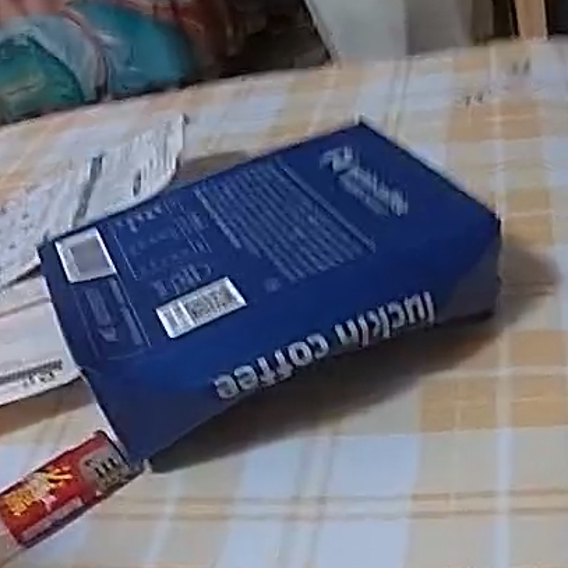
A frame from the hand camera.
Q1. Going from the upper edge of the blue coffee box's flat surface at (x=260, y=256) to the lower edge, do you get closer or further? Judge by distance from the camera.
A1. closer

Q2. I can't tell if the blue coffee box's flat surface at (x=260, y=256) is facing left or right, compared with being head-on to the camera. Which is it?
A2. left

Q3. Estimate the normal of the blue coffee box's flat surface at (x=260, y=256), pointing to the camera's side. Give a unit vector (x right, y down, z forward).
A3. x=-0.25, y=-0.80, z=-0.55

